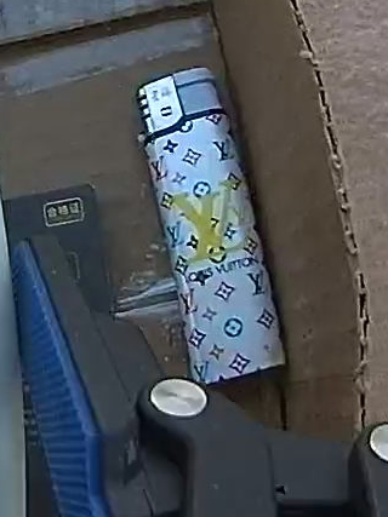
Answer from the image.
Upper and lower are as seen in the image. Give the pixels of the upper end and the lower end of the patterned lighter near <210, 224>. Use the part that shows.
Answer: <175, 73> and <237, 376>
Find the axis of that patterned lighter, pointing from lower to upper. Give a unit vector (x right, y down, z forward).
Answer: [-0.20, -0.95, 0.25]
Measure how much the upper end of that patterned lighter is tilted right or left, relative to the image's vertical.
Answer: Left by 11°
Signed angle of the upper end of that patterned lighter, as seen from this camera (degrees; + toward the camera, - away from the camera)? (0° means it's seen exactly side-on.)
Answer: -17
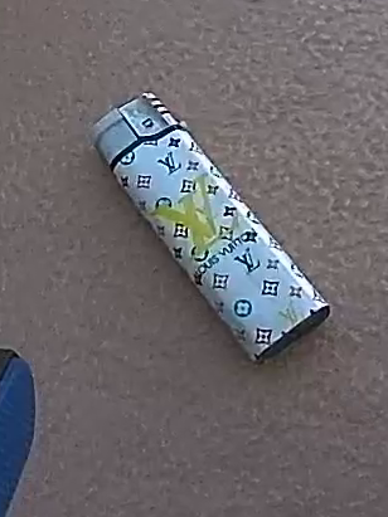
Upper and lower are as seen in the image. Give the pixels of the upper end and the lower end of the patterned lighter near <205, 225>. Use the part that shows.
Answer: <115, 108> and <296, 341>
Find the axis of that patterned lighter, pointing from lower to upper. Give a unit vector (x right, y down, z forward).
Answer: [-0.55, -0.74, 0.39]
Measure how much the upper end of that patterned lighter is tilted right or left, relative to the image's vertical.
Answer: Left by 38°
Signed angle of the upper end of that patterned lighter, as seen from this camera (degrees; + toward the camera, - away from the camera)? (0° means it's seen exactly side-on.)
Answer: -25
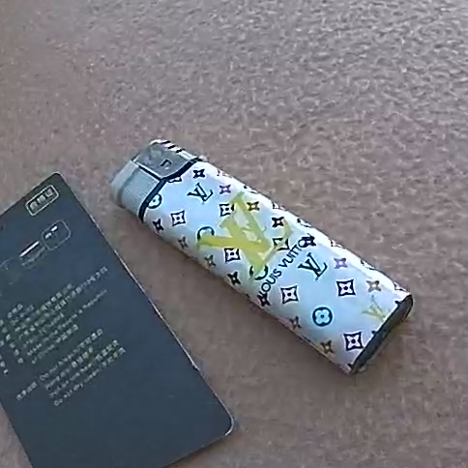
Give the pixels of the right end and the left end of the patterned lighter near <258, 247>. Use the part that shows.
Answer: <387, 343> and <125, 159>
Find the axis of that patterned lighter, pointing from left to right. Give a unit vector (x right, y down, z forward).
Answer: [0.71, 0.50, -0.49]
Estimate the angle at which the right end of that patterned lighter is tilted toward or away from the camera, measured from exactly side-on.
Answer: Toward by 29°
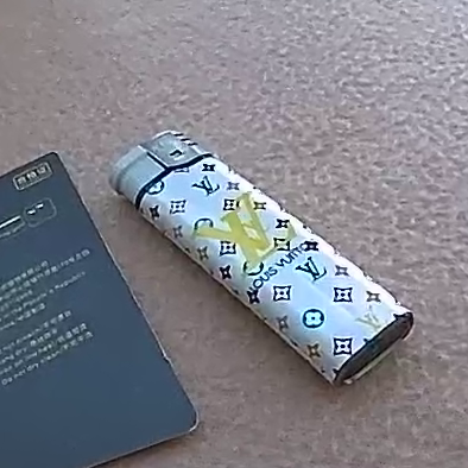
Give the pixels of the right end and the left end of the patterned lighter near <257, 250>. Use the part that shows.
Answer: <381, 362> and <129, 144>
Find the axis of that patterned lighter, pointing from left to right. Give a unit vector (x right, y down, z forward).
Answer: [0.62, 0.55, -0.57]
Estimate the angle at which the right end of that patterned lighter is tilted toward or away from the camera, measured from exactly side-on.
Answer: Toward by 34°
